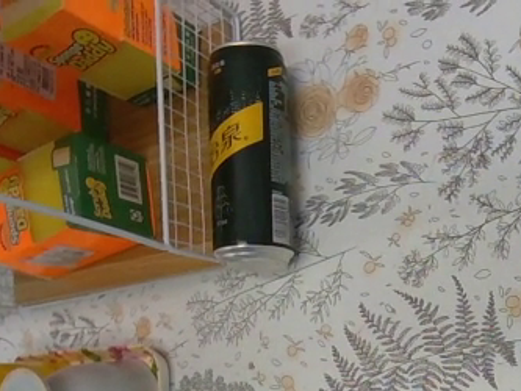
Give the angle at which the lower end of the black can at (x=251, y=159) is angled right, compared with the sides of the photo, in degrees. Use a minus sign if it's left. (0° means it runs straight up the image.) 1
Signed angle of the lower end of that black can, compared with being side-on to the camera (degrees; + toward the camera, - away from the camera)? 20
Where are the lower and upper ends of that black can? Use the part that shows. (x=252, y=264) and (x=250, y=42)
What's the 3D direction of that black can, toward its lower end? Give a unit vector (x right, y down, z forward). x=-0.01, y=0.96, z=-0.28
